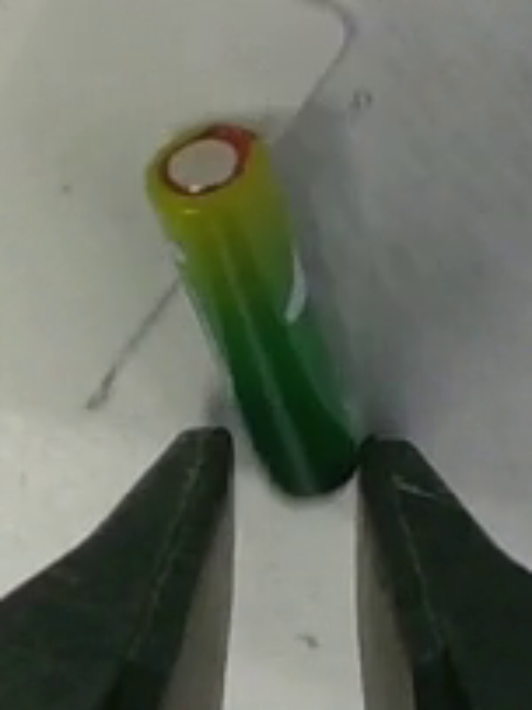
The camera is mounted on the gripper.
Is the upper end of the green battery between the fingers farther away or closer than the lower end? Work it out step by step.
Ends: upper <191, 129>; lower <325, 493>
Axis, lower to upper (right, down, forward): [-0.24, -0.64, -0.73]
Result: Closer.
